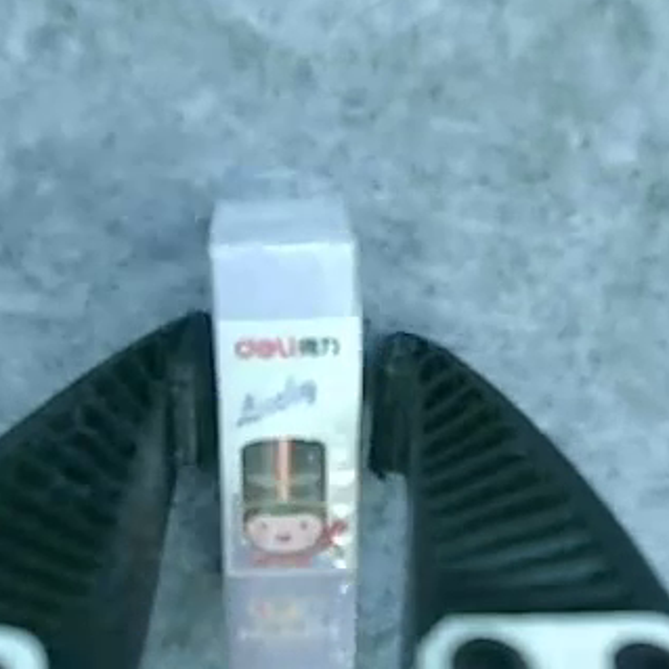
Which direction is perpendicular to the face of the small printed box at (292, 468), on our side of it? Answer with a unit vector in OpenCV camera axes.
(-0.04, 0.51, -0.86)
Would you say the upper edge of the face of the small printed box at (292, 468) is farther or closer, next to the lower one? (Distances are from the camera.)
closer
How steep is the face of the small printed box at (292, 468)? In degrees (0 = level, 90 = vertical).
3 degrees
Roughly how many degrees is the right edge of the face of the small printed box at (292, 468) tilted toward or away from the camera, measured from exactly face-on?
toward the camera by 6 degrees
